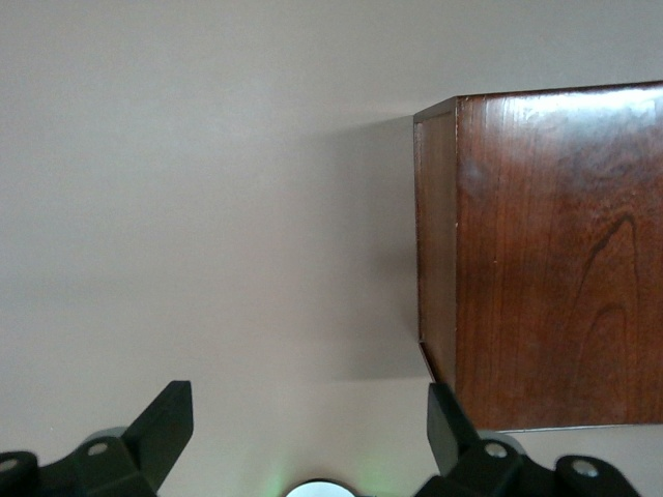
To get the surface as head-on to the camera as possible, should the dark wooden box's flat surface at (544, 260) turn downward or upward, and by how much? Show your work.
Normal (right, down, forward): x=-0.03, y=0.23, z=-0.97
Result: Turn it up by 17°
